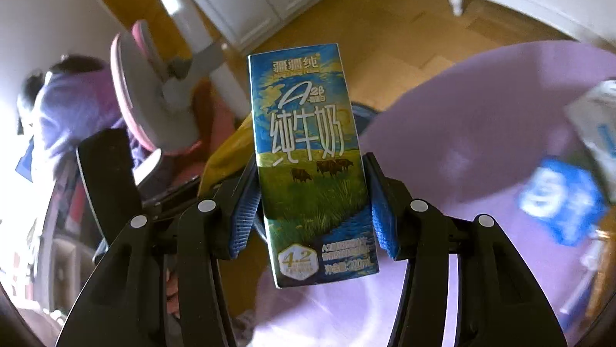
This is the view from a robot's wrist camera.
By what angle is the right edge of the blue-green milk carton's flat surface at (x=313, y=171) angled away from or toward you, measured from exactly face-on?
1 degree away
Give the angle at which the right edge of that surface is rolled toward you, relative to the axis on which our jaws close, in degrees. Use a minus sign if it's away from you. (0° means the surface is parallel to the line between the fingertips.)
0
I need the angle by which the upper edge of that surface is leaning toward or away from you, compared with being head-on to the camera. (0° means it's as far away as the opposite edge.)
5 degrees away
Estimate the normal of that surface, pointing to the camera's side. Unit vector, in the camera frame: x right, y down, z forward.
x=0.00, y=-0.08, z=-1.00
